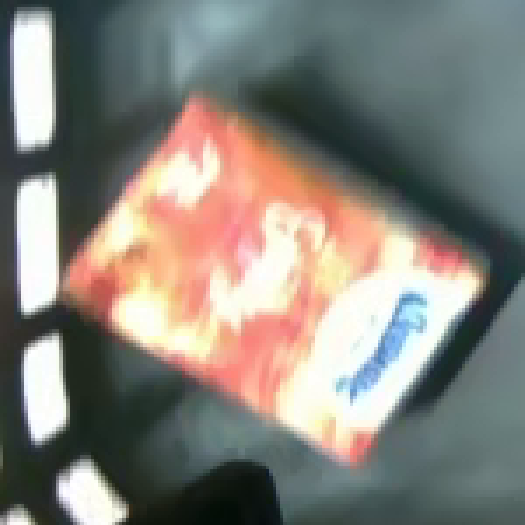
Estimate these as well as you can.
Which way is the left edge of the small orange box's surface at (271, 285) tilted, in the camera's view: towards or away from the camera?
away
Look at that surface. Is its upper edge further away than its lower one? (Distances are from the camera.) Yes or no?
no
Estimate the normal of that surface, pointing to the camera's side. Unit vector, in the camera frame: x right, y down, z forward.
x=-0.29, y=0.18, z=-0.94
